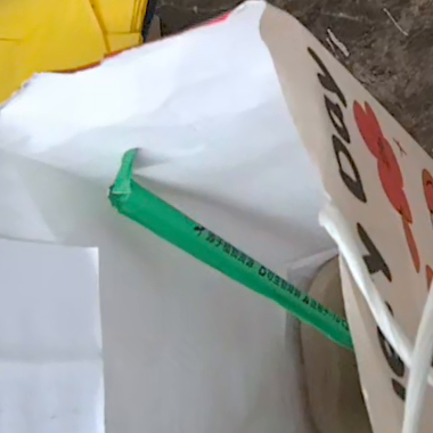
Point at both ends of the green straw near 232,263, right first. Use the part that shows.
356,339 and 105,184
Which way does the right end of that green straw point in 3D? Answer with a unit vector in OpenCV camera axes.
(0.68, 0.43, 0.59)
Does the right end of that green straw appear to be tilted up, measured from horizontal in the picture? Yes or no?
No.
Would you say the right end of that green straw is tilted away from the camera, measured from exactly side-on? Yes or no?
Yes.
